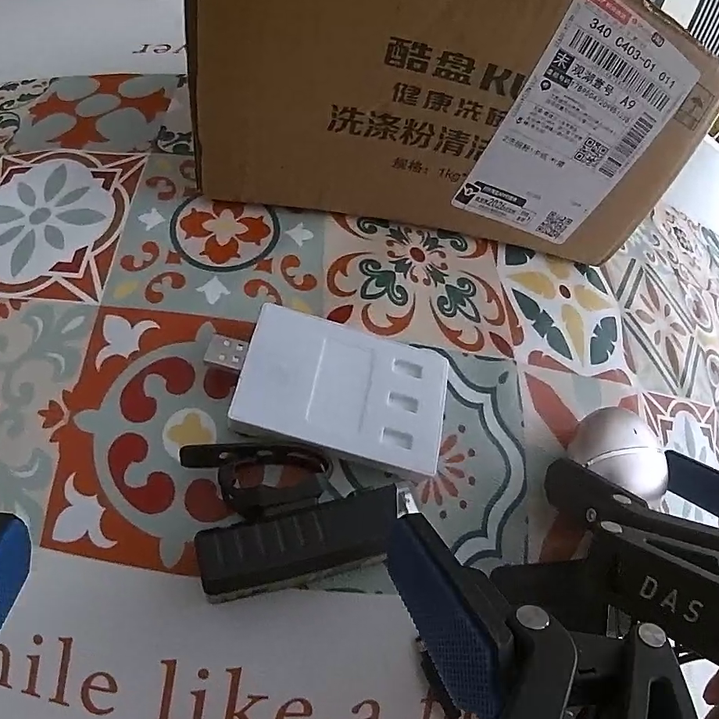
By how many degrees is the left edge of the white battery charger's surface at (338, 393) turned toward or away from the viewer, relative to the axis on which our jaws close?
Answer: 1 degree away from the viewer
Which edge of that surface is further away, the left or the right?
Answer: The right edge
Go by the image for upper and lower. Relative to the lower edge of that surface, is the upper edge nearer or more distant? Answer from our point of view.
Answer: More distant
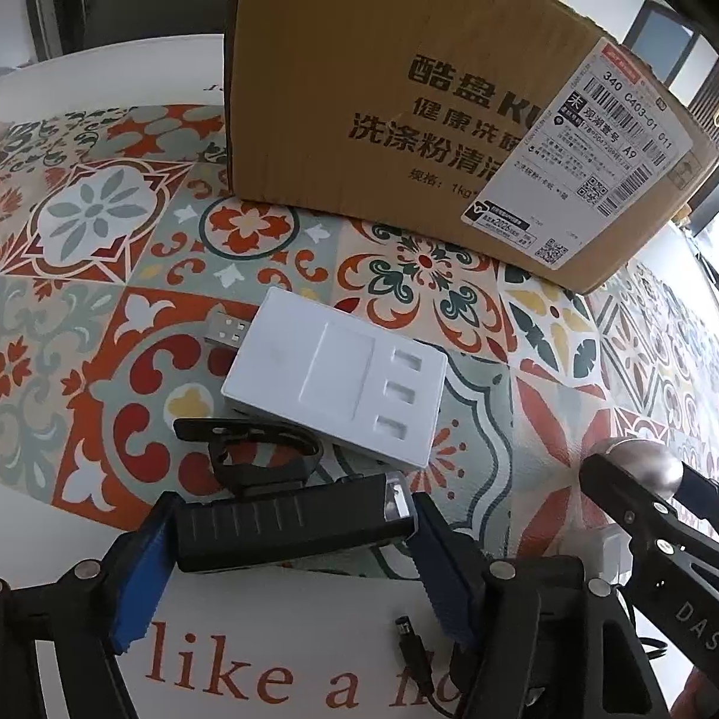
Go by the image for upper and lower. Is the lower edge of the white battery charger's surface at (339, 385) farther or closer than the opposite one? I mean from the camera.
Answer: Closer
